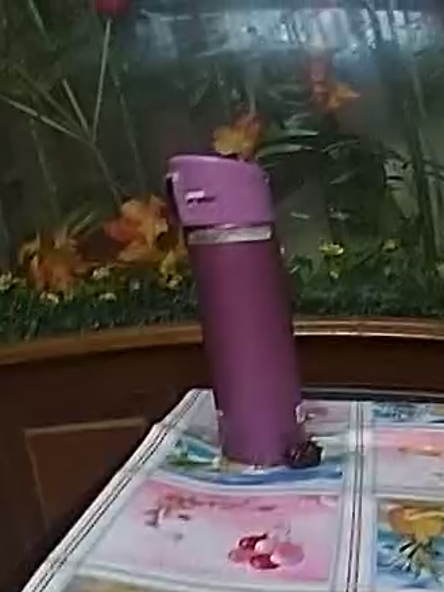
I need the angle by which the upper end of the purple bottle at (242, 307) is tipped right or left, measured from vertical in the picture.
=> left by 12°
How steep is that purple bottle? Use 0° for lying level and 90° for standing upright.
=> 84°
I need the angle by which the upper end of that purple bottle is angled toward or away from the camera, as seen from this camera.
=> toward by 7°
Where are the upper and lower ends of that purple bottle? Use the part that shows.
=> (204, 152) and (271, 466)
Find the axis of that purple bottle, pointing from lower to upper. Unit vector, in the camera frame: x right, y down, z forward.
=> [-0.16, -0.98, -0.10]
